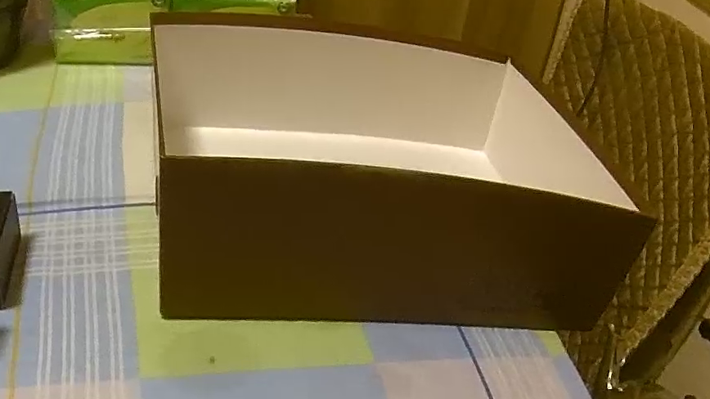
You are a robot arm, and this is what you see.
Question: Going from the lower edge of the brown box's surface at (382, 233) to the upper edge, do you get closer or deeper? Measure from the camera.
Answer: Closer

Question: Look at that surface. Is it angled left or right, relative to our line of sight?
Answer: Right

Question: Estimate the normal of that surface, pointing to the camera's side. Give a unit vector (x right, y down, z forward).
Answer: (0.25, 0.59, -0.77)

